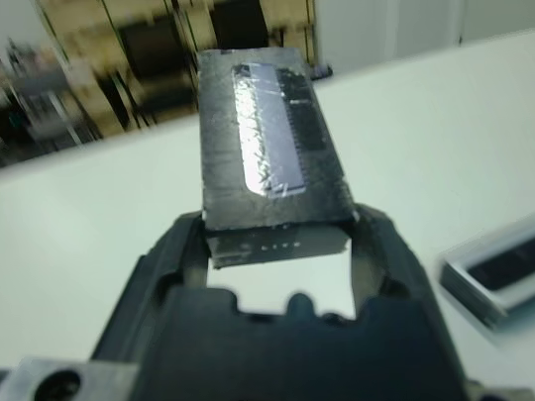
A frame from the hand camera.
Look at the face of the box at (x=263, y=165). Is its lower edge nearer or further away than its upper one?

nearer

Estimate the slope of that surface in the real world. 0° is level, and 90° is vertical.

22°

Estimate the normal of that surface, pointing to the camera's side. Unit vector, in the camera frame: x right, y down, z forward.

[0.00, -0.59, -0.81]

